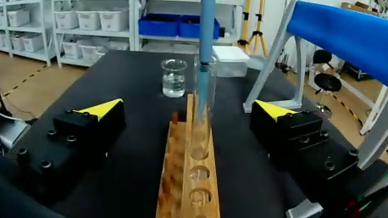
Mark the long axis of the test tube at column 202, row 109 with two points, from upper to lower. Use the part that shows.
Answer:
column 207, row 57 and column 196, row 159
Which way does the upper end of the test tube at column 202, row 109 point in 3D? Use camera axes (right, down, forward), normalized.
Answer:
x=0.05, y=-0.80, z=-0.60
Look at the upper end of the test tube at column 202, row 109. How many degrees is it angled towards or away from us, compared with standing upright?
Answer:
away from us by 1°
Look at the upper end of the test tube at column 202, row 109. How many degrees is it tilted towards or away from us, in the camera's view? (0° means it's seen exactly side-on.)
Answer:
towards us by 40°
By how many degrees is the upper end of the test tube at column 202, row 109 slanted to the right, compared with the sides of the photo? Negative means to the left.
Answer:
6
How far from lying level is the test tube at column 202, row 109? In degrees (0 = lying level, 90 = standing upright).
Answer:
89°
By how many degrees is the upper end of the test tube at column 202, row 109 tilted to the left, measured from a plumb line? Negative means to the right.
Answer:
1
